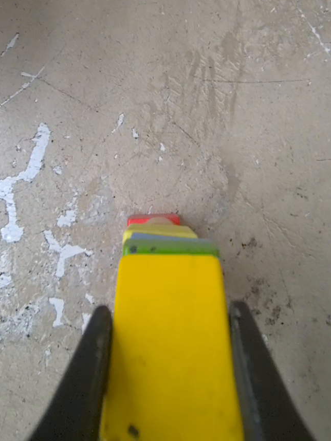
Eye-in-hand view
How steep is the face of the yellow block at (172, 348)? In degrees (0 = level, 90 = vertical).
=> 40°
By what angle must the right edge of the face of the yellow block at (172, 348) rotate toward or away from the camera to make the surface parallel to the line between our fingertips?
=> 0°
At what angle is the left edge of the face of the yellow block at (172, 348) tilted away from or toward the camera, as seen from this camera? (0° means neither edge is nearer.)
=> 2° toward the camera
